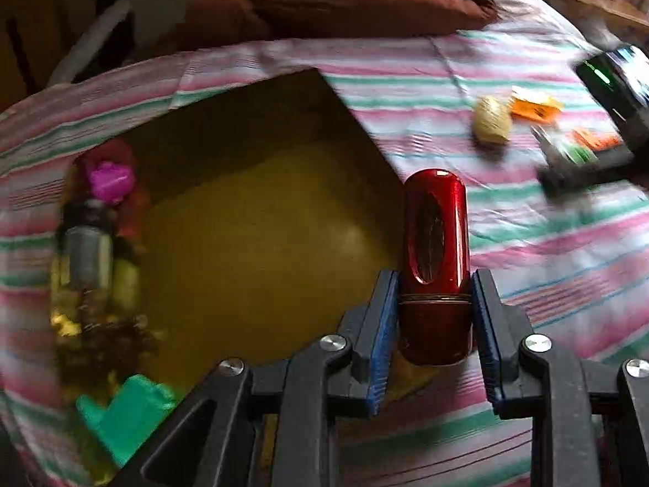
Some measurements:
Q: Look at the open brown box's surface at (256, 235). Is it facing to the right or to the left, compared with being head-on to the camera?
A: Left
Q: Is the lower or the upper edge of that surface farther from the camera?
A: Upper
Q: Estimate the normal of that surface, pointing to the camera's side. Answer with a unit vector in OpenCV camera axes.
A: [-0.09, -0.47, -0.88]
